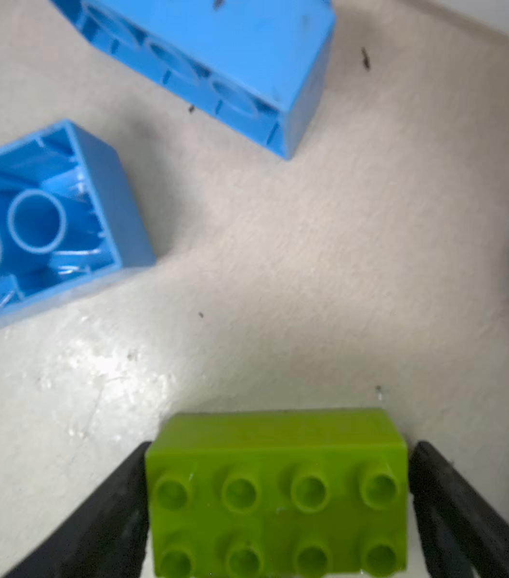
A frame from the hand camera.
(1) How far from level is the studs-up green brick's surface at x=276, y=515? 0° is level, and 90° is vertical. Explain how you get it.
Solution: Normal (right, down, forward): (-0.09, 0.04, -1.00)
Up: (-0.11, 0.09, -0.99)
Result: 3°.
